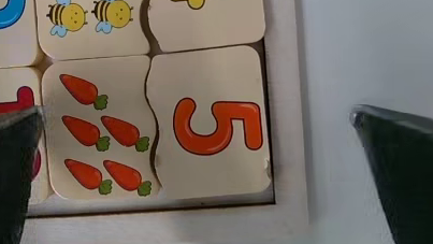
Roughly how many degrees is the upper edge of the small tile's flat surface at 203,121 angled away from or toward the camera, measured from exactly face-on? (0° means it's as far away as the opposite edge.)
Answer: toward by 9 degrees
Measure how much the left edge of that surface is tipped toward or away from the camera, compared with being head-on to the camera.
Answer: toward by 5 degrees
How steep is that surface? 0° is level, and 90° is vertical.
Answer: 1 degree
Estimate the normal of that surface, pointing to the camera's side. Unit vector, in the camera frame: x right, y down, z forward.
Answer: [0.12, 0.15, -0.98]
